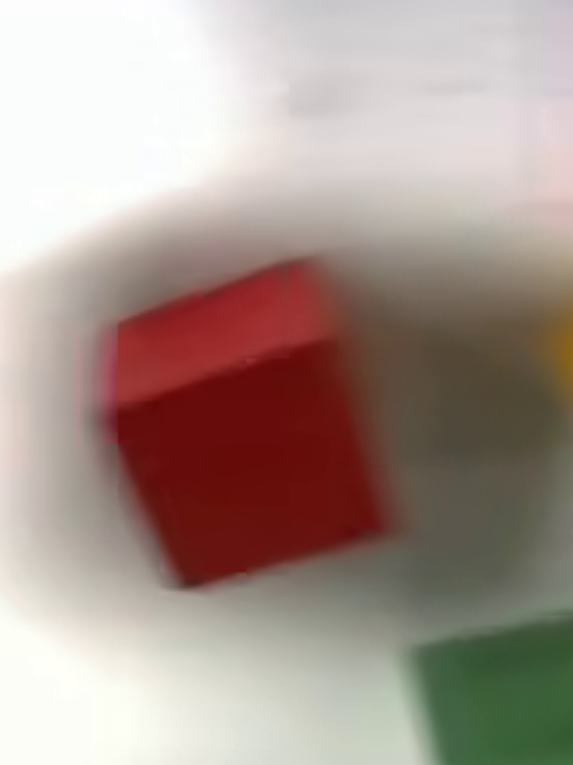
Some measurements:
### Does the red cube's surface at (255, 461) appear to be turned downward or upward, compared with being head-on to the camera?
down

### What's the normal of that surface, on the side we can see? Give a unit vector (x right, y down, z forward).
(0.08, 0.39, -0.92)

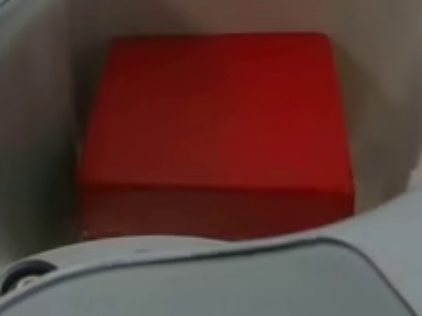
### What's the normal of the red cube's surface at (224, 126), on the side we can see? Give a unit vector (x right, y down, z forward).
(-0.01, -0.69, -0.72)

